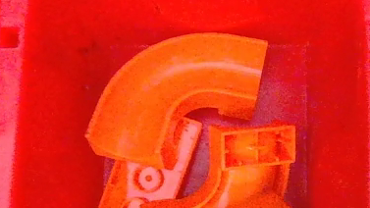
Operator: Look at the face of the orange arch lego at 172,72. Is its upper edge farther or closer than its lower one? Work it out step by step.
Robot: Normal (right, down, forward): [0.02, -0.09, -1.00]
Result: Farther
